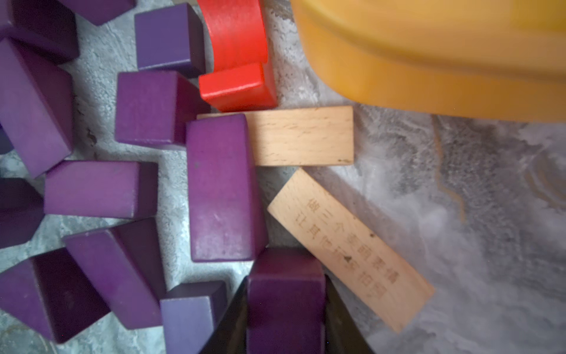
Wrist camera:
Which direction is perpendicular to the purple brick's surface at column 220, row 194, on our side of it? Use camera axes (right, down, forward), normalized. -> x=-0.16, y=-0.04, z=-0.99
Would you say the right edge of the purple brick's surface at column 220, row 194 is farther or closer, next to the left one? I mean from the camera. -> closer
